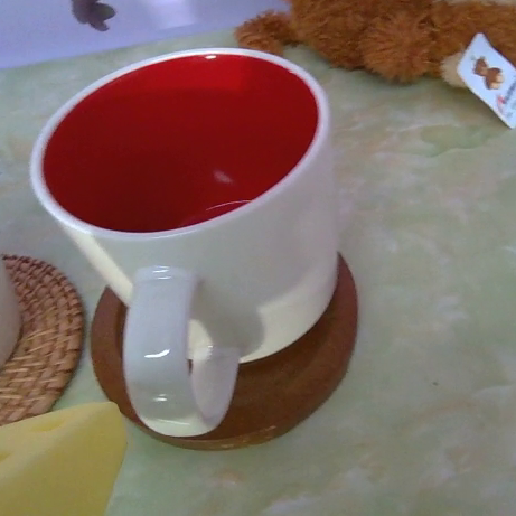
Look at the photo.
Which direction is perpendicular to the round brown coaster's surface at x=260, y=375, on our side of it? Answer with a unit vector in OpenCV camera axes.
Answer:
x=-0.16, y=-0.60, z=-0.79
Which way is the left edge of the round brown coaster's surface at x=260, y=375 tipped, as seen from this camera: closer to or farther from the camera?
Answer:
farther
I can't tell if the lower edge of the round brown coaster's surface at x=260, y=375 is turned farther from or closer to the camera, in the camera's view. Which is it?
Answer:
closer
